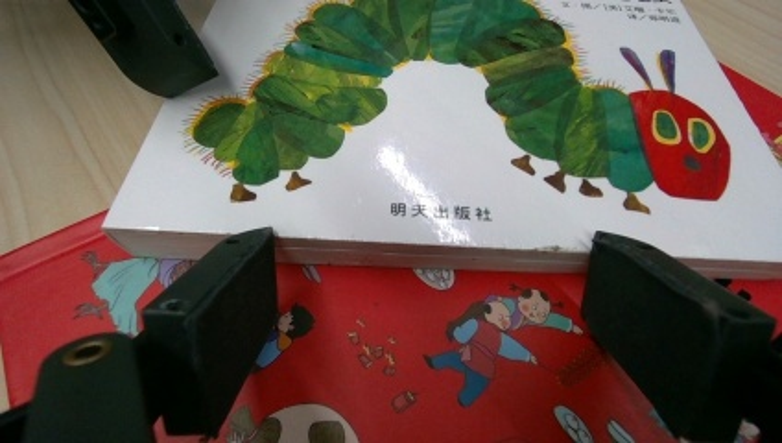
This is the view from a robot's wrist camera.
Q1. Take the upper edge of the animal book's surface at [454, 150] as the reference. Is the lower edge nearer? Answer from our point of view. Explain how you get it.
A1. Normal (right, down, forward): [0.03, -0.50, -0.86]
Result: yes

